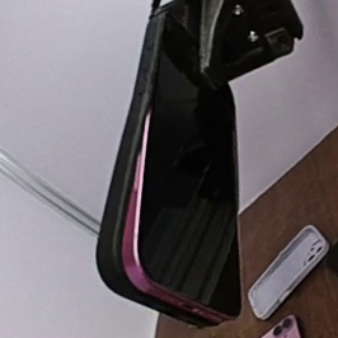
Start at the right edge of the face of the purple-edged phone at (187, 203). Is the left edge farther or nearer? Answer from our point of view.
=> nearer
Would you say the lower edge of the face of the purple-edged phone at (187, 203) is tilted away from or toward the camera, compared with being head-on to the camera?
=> toward
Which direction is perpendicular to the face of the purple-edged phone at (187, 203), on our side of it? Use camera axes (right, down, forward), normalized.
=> [0.78, -0.32, -0.54]
